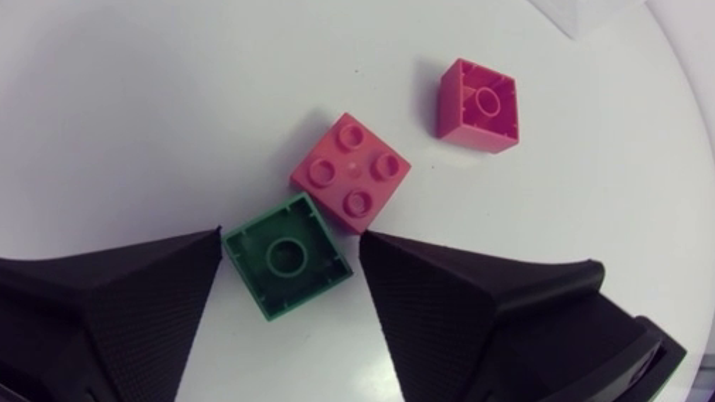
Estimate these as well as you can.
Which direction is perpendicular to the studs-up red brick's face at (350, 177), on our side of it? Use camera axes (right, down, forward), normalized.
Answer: (0.22, -0.10, -0.97)
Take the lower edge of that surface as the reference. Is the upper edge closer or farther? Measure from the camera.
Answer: farther
